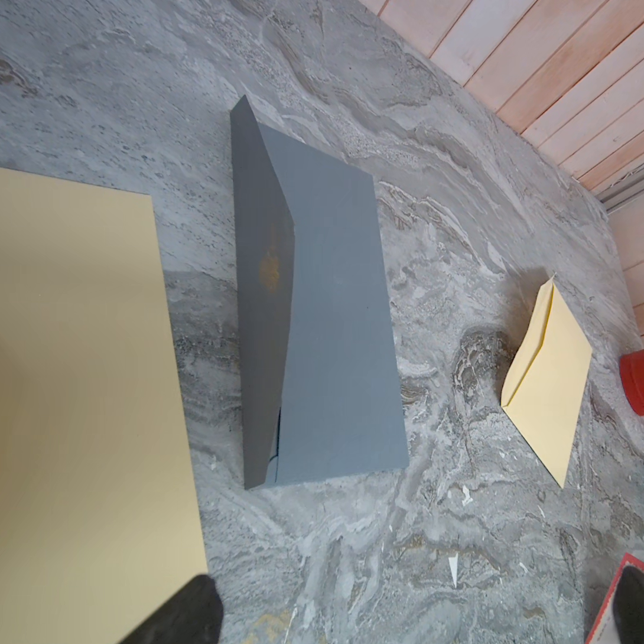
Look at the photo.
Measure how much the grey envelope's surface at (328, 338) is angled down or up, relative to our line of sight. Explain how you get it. Normal (right, down, forward): [0.48, -0.35, -0.80]
Result: 22° up
